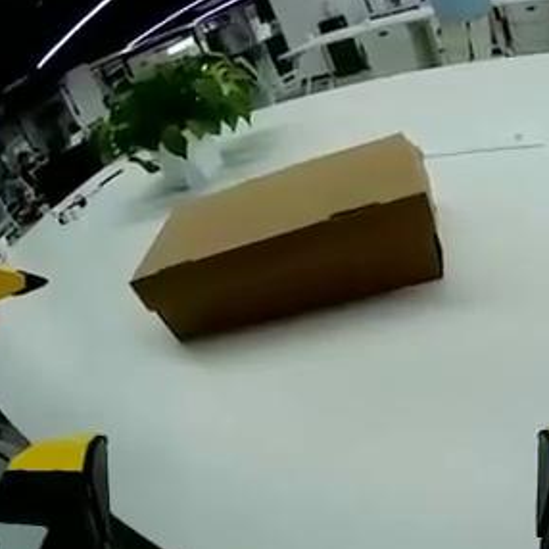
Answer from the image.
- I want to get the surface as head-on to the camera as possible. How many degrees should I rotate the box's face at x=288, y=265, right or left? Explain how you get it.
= Normal (right, down, forward): x=-0.12, y=0.64, z=-0.76
Result: Turn it right by 7°
